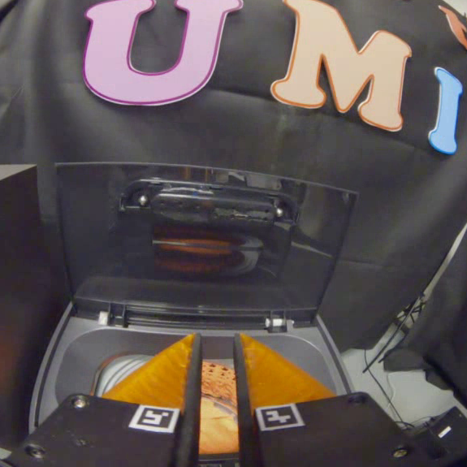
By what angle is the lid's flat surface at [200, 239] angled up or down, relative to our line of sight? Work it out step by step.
Normal (right, down, forward): x=0.14, y=0.42, z=-0.89
Result: 26° down
